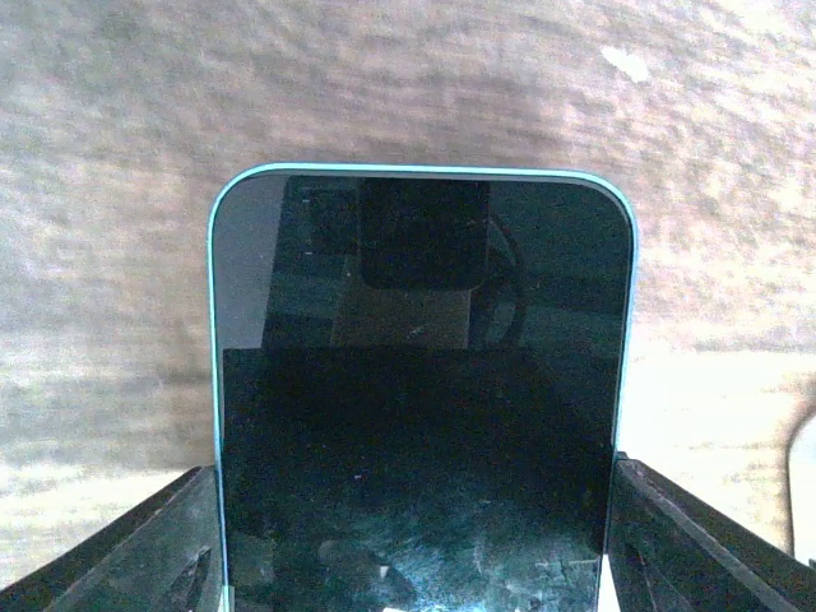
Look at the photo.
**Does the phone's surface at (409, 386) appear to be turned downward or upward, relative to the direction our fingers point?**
Upward.

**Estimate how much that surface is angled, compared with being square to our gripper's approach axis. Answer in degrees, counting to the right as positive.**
4

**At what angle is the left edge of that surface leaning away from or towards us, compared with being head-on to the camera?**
Towards us by 3°.

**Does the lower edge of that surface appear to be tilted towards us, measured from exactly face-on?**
No.

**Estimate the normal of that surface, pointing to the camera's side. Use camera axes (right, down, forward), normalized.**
x=0.04, y=0.14, z=-0.99

